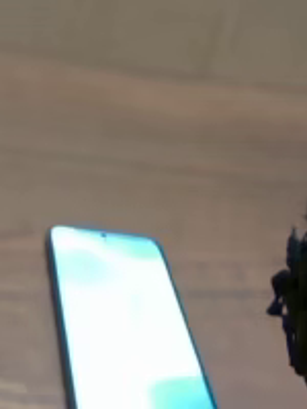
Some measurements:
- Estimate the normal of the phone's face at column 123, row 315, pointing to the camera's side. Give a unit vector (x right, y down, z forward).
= (0.31, -0.75, -0.58)
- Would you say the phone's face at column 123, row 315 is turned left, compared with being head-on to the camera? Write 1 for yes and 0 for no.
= 0
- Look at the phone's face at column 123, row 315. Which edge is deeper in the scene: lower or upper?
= upper
